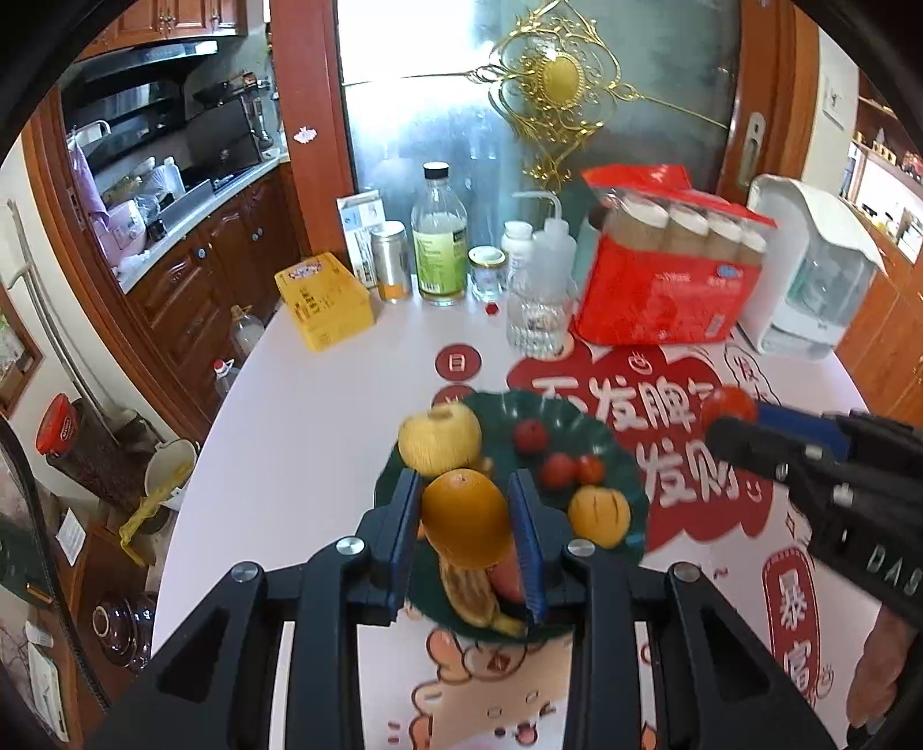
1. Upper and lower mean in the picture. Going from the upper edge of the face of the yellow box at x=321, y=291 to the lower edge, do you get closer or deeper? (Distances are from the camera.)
closer
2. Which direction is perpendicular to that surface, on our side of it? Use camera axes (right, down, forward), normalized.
(-0.01, -0.67, -0.74)
